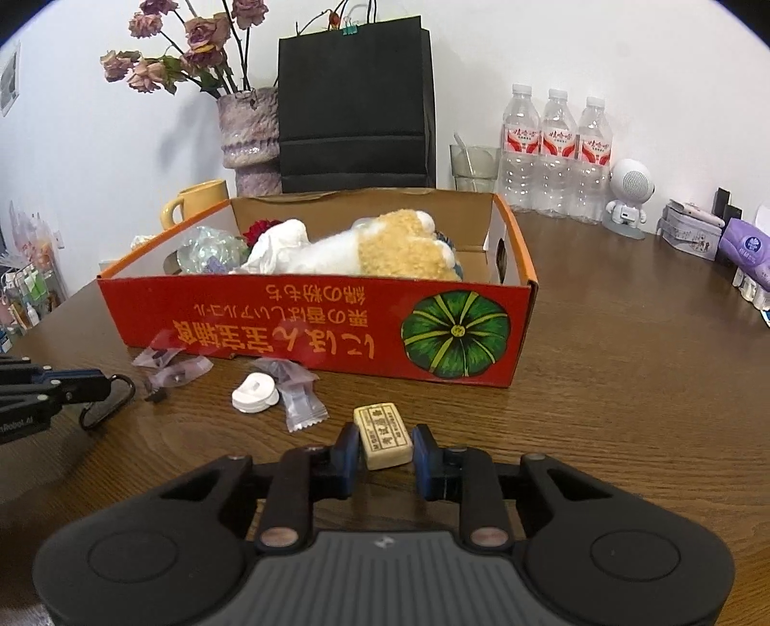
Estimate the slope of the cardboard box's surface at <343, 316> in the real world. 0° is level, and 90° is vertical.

88 degrees

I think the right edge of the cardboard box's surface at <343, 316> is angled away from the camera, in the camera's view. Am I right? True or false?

false

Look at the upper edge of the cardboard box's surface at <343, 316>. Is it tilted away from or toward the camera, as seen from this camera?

toward

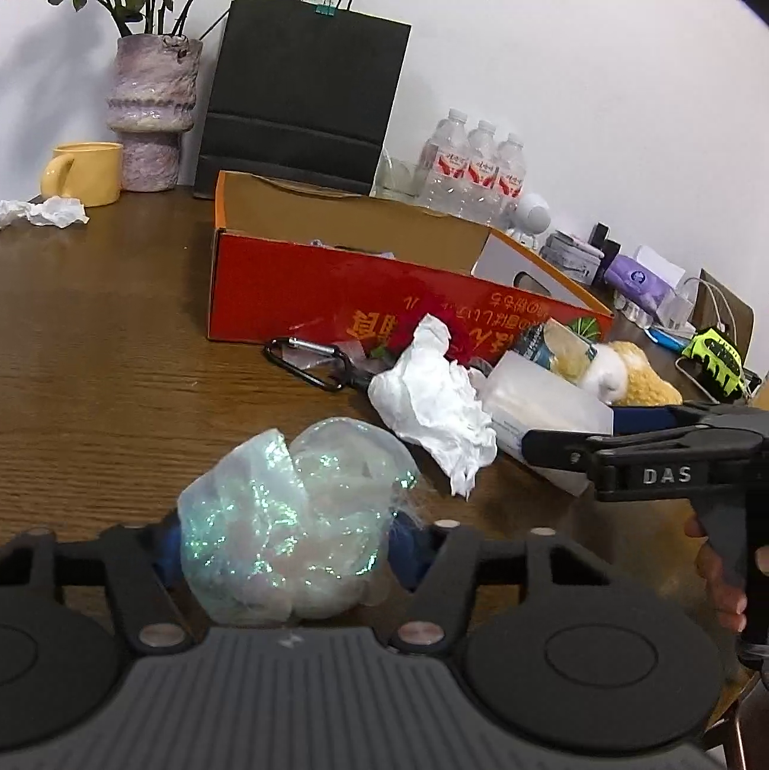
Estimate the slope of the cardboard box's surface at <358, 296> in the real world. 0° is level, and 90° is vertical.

88 degrees

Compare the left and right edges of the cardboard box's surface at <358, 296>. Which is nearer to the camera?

left

